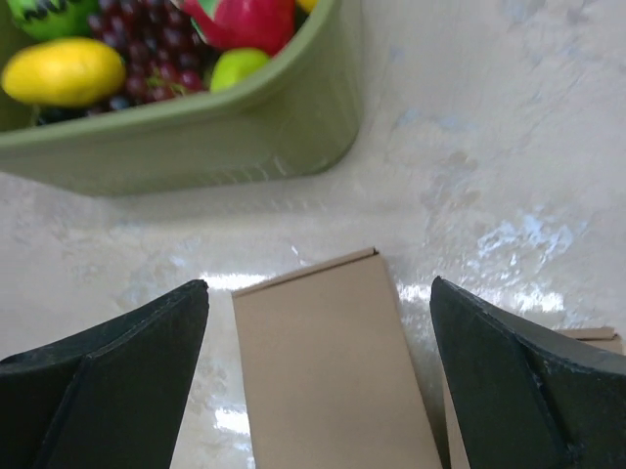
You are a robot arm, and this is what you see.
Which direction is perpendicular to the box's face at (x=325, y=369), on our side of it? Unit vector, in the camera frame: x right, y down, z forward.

(-0.29, -0.24, -0.93)

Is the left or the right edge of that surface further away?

Left

